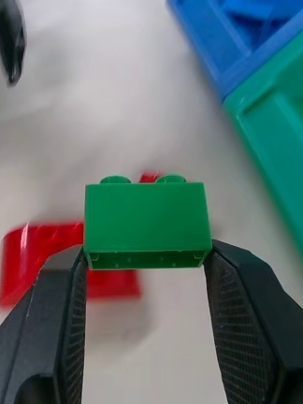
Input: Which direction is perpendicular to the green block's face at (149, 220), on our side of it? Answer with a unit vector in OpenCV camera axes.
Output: x=0.05, y=-0.37, z=-0.93
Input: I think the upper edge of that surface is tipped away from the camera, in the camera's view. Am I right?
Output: Yes
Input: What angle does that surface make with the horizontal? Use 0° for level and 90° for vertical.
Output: 16°
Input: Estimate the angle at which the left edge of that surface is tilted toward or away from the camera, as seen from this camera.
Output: Toward by 3°
